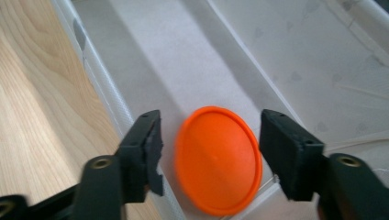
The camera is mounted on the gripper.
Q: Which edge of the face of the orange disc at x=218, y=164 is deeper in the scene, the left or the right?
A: The right edge.
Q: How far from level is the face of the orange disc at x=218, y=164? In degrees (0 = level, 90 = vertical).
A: 0°.
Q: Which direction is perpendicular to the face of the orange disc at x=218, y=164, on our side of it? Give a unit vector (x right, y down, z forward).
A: (0.20, -0.34, -0.92)
